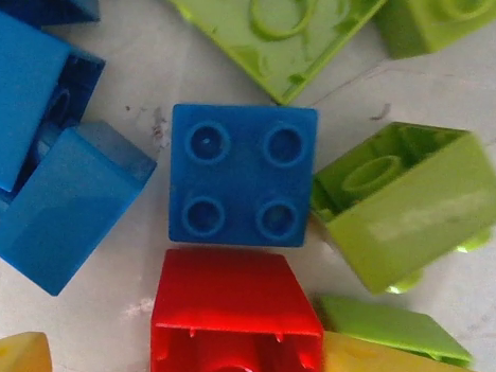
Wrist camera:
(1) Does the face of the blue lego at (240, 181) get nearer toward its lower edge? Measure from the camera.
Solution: no
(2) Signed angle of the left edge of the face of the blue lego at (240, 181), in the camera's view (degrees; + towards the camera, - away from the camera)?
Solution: 6
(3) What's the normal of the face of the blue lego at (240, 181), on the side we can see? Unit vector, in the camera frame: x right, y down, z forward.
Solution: x=0.12, y=0.18, z=-0.98
